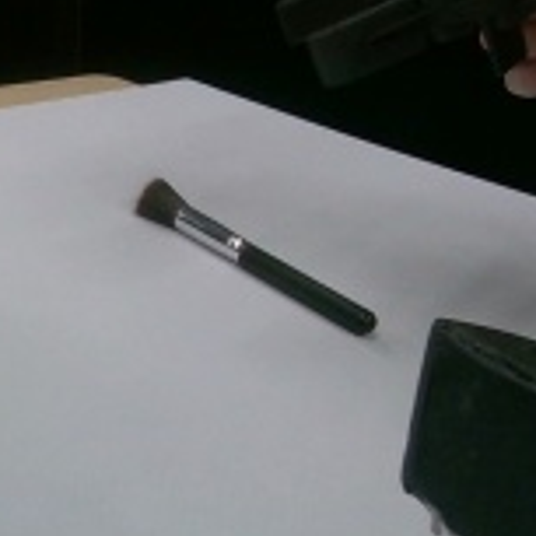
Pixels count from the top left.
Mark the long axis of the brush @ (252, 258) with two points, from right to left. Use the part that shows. (374, 329) and (140, 193)
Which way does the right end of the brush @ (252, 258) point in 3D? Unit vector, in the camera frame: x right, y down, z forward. (0.74, 0.46, -0.48)
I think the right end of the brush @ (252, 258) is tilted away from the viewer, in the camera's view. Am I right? No.
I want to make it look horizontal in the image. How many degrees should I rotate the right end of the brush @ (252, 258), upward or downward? Turn it 30 deg up.
